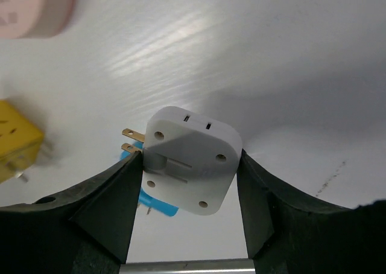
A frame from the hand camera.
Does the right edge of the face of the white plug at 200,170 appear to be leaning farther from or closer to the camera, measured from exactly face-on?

Closer to the camera.

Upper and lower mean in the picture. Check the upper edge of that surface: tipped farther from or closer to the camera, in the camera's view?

Closer to the camera.

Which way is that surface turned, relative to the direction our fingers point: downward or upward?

Upward.

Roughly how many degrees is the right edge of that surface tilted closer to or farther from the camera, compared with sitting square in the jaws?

14° closer to the camera.

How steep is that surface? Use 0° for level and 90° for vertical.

6°.

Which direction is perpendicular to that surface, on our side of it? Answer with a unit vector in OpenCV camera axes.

(-0.27, 0.52, -0.81)

